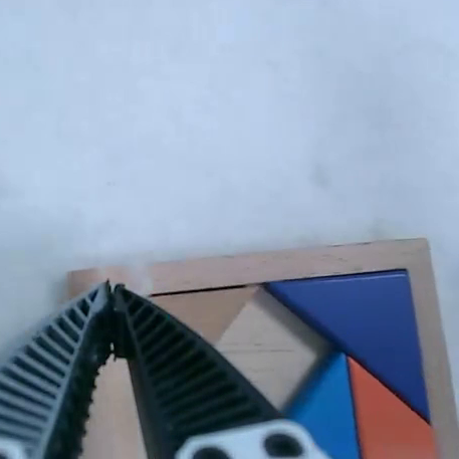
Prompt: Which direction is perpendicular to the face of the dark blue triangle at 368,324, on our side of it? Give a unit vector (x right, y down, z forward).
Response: [0.28, -0.13, -0.95]

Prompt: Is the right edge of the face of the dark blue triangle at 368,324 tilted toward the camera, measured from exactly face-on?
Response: no

